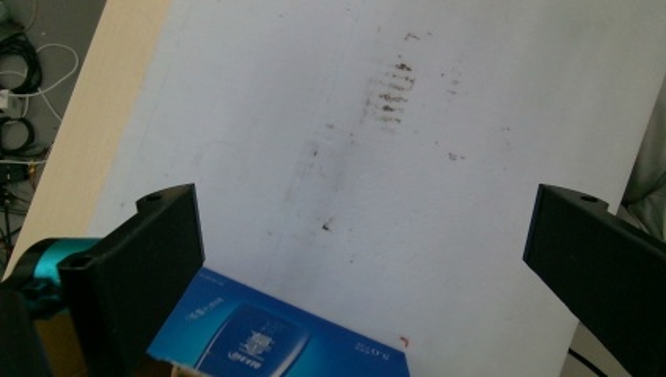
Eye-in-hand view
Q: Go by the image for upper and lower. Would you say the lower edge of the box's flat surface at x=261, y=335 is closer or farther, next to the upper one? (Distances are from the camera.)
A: Closer.
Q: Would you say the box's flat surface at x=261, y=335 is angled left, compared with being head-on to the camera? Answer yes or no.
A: No.
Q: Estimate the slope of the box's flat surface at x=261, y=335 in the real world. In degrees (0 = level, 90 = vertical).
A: 89 degrees.
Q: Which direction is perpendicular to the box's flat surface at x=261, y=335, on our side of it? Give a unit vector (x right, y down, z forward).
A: x=0.36, y=-0.93, z=0.01
